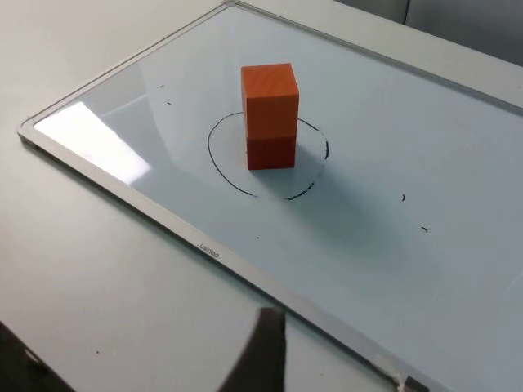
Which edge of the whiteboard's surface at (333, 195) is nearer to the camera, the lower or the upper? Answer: Lower.
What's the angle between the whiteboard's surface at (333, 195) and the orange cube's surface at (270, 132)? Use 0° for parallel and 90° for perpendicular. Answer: 86 deg.
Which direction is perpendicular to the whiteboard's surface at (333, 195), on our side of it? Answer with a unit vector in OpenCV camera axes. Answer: x=0.01, y=-0.68, z=-0.74
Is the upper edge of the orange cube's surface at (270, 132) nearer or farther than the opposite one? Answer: Nearer.
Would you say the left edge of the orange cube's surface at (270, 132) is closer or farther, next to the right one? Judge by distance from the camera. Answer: Closer.
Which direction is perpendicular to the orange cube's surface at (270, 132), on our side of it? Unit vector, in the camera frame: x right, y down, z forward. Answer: x=0.09, y=0.78, z=-0.62
